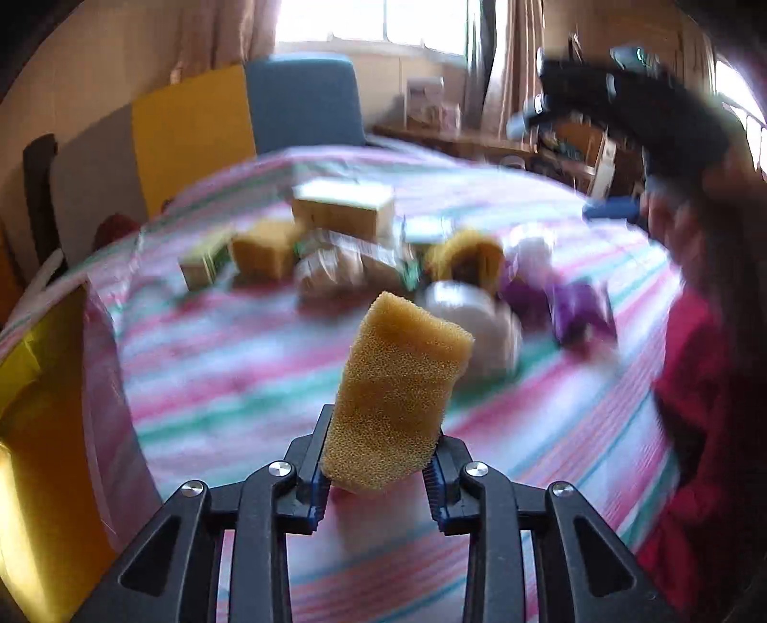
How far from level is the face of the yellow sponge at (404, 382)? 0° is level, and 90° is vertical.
43 deg
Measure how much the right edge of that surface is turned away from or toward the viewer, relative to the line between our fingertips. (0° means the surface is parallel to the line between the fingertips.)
2 deg away
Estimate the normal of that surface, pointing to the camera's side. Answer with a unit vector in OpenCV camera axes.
[0.07, -0.11, -0.99]
